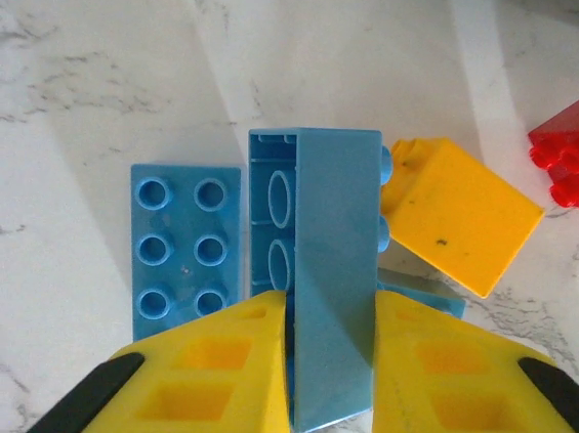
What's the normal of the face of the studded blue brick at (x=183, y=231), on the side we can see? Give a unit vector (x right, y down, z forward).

(0.02, 0.16, -0.99)

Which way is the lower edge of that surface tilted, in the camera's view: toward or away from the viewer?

Away from the viewer

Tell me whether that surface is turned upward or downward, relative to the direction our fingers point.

Upward

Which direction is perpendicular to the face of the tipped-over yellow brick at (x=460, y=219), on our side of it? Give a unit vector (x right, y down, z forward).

(0.00, 0.17, -0.99)

